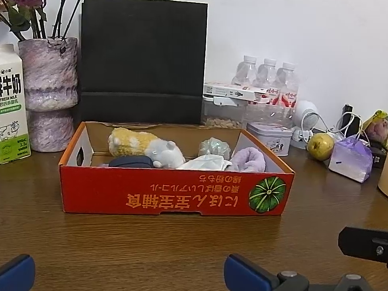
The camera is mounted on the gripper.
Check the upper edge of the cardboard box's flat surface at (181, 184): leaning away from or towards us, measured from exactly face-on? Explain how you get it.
Normal (right, down, forward): [0.20, 0.37, -0.91]
Result: Towards.
